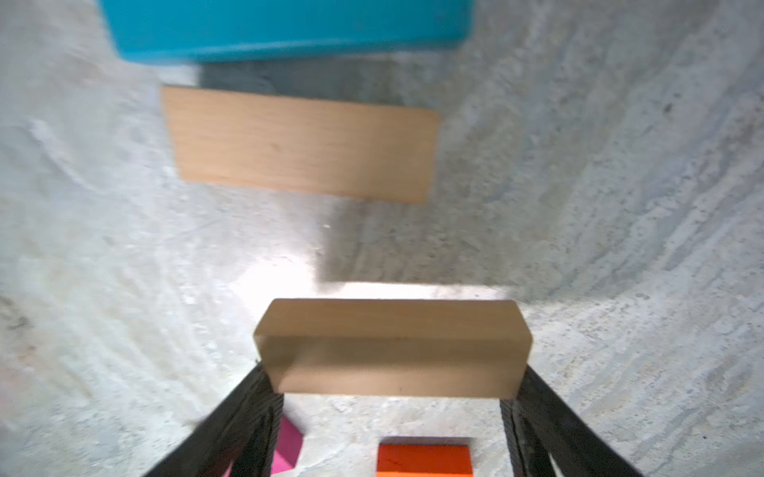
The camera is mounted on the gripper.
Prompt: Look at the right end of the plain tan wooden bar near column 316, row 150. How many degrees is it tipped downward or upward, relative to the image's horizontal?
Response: 6 degrees downward

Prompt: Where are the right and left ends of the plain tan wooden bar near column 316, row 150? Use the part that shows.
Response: column 434, row 163 and column 166, row 133

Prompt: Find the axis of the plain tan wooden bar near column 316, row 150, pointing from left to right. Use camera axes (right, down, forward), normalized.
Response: x=0.99, y=0.11, z=-0.05

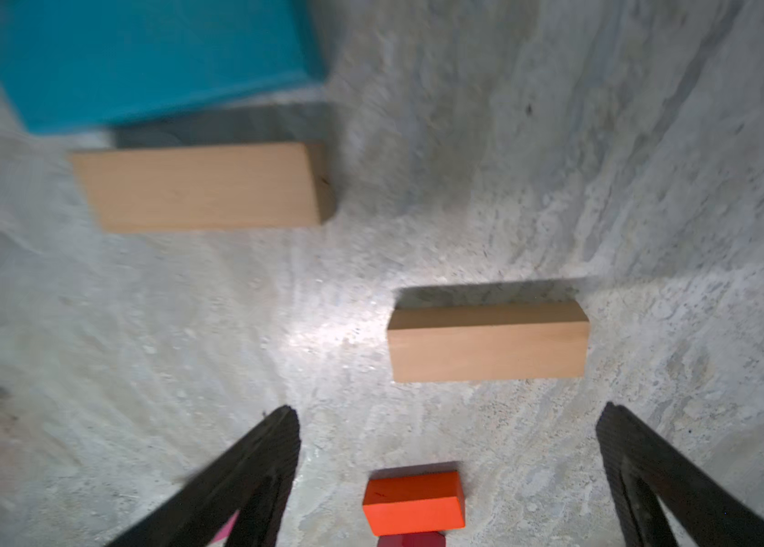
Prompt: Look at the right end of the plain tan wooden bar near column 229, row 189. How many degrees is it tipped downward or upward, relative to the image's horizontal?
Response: 1 degree upward

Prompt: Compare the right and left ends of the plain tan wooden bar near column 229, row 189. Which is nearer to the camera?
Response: The right end

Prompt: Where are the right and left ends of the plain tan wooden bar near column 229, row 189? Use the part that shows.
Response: column 332, row 187 and column 80, row 193

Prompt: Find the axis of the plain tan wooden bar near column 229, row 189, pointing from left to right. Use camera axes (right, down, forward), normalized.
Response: x=0.97, y=-0.01, z=-0.24

